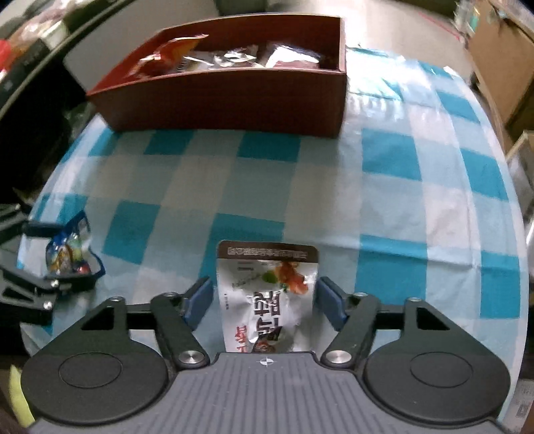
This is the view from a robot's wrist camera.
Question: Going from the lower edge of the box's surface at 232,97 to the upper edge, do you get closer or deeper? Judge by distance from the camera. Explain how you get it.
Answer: Normal (right, down, forward): [-0.24, 0.87, -0.44]
Result: closer

